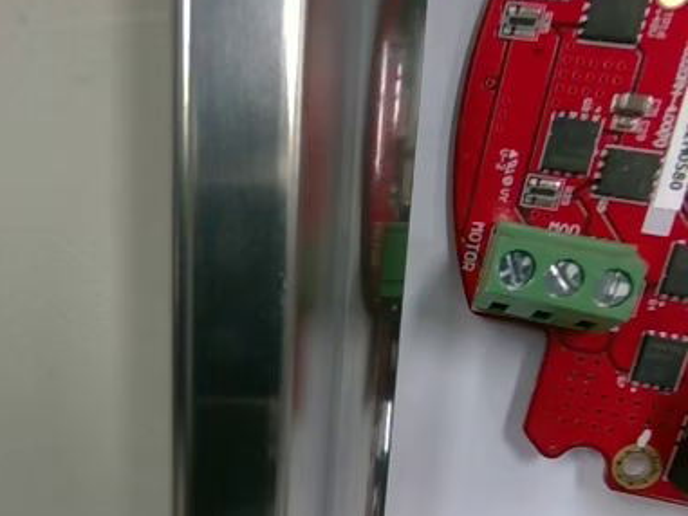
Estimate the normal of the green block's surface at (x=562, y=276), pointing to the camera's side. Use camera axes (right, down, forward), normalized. [0.11, -0.24, -0.96]
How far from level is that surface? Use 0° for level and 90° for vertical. 15 degrees
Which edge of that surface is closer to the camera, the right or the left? Left
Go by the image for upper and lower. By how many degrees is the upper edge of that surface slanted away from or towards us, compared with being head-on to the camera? 13 degrees away
